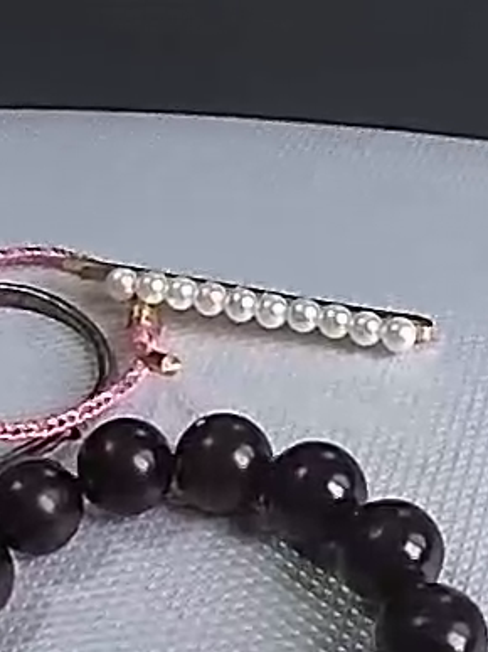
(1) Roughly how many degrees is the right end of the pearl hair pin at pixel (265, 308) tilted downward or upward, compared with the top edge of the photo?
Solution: Down by 10°
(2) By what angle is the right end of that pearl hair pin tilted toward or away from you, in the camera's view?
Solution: Toward by 13°
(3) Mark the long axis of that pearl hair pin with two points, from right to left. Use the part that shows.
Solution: (436, 340) and (94, 279)
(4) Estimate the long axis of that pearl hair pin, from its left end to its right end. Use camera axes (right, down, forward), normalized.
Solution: [0.96, 0.18, -0.24]
